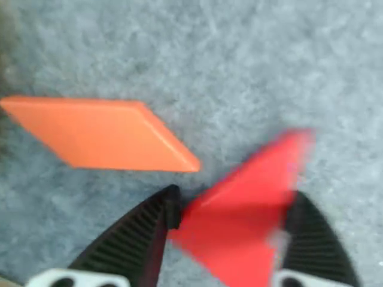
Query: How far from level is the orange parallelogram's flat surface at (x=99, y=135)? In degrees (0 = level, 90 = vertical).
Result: 2°.
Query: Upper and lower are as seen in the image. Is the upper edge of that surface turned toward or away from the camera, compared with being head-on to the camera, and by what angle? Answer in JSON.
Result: {"direction": "toward", "degrees": 25}
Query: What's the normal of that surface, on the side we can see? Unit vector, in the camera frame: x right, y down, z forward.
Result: x=-0.06, y=0.42, z=-0.91
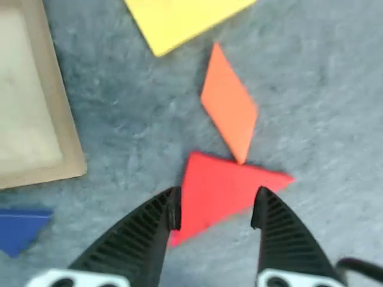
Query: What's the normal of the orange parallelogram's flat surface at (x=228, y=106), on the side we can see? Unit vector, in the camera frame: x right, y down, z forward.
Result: x=-0.06, y=0.16, z=-0.99
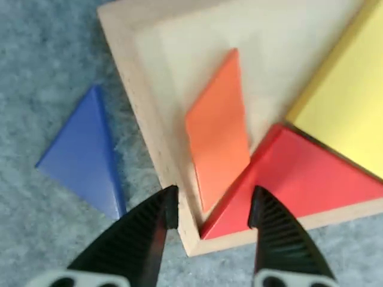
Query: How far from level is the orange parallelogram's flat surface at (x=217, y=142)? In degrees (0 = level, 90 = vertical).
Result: 3°.
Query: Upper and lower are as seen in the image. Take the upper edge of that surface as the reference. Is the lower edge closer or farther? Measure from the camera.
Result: Farther.
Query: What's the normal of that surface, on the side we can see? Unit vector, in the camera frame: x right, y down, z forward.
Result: x=0.05, y=0.32, z=-0.94
